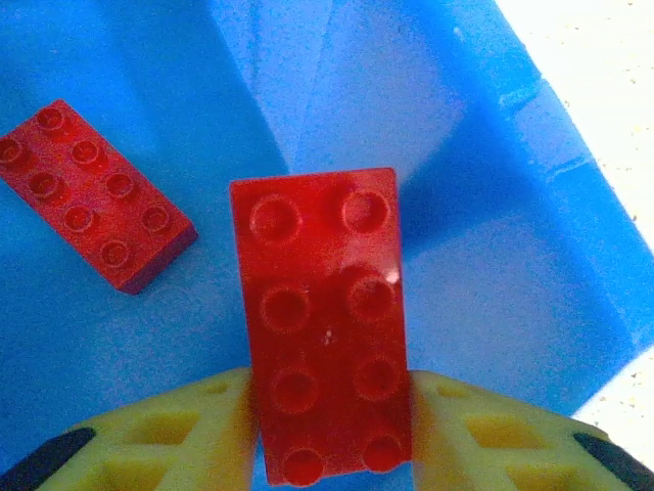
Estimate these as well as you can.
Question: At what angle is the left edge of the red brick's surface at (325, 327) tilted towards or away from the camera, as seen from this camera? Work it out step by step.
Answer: Normal (right, down, forward): (0.11, 0.12, -0.99)
Result: 6° towards.

